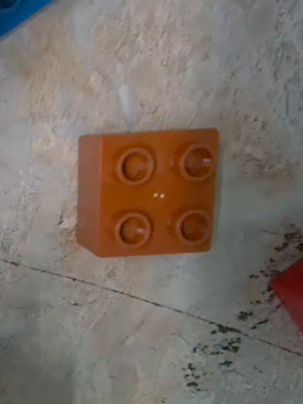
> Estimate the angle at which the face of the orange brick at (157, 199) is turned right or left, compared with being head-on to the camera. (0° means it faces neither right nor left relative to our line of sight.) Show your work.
Normal (right, down, forward): x=0.38, y=0.10, z=-0.92
Result: Right by 23 degrees
